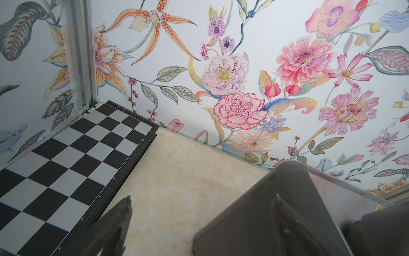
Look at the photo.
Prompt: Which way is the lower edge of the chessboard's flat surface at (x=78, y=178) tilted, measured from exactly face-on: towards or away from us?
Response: Towards.

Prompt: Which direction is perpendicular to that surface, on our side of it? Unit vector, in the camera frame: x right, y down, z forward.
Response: (0.41, -0.68, -0.61)

